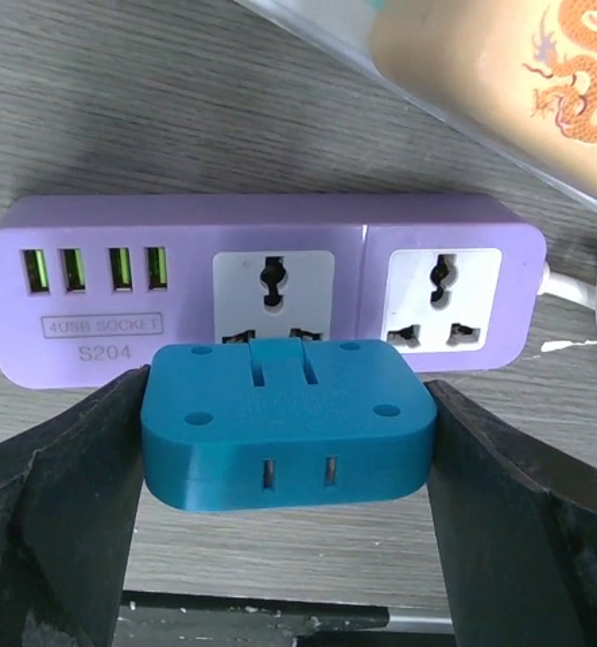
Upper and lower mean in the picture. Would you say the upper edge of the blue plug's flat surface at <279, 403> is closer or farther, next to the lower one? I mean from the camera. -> farther
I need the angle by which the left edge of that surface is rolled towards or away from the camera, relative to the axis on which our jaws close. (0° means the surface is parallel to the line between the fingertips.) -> 2 degrees towards
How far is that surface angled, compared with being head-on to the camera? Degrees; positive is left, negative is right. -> -2
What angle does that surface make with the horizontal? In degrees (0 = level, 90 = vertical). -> 89 degrees
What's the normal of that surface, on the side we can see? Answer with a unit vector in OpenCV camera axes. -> x=0.04, y=-0.90, z=-0.42
